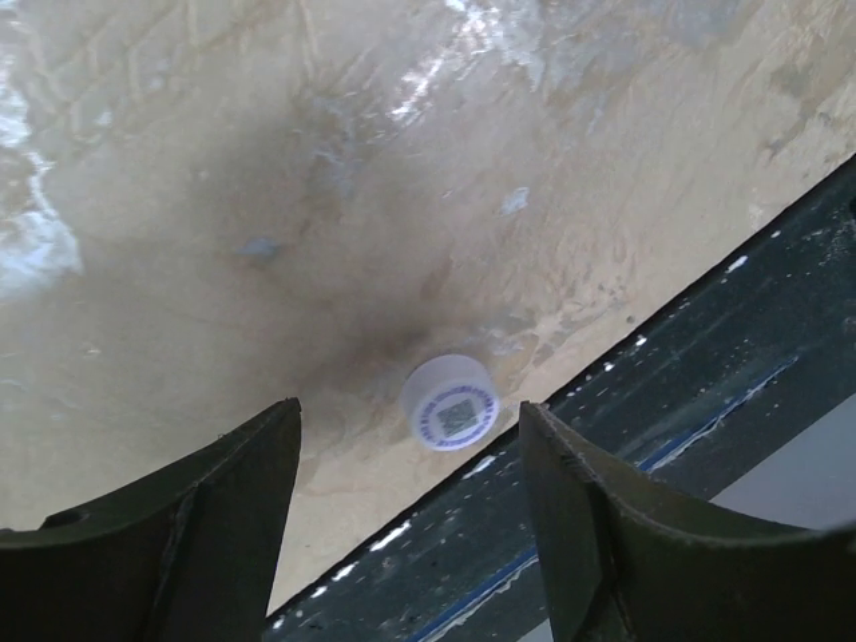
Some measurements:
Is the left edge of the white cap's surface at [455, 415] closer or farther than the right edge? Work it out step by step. Normal (right, down, forward): (0.26, 0.46, -0.85)
Result: closer
